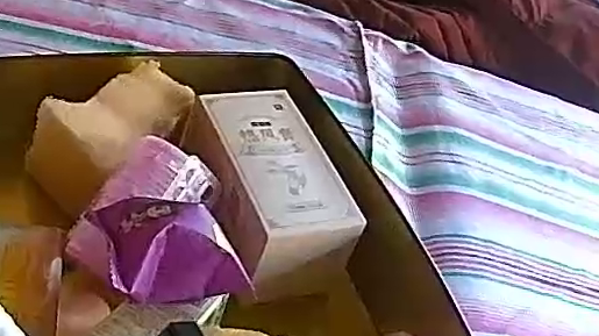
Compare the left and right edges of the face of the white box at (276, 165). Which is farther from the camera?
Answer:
Right
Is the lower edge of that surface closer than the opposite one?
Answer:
Yes
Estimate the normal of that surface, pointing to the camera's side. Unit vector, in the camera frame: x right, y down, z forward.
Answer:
x=0.29, y=-0.73, z=-0.62
